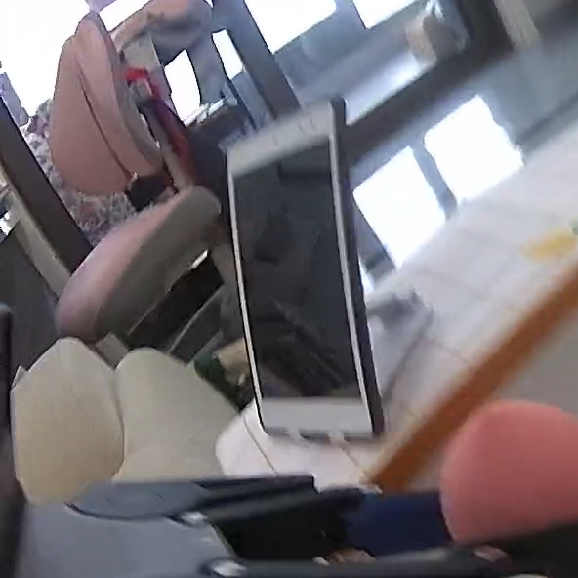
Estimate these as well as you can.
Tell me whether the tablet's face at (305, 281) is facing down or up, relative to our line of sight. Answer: Down.
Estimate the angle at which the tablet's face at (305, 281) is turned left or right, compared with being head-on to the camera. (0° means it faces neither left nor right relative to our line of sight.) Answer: 53° left.
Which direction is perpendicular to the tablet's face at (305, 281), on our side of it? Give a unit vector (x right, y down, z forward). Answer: x=-0.81, y=0.13, z=-0.58
